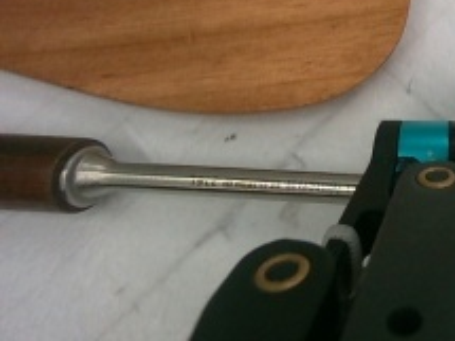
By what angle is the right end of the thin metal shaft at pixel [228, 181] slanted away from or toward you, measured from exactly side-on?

28 degrees toward me

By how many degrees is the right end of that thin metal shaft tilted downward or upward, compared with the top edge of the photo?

3 degrees downward

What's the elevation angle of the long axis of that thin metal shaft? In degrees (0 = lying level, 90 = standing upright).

2 degrees

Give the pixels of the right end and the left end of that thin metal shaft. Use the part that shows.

[357, 188] and [65, 172]

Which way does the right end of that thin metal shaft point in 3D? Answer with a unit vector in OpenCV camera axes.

(0.89, 0.08, -0.45)

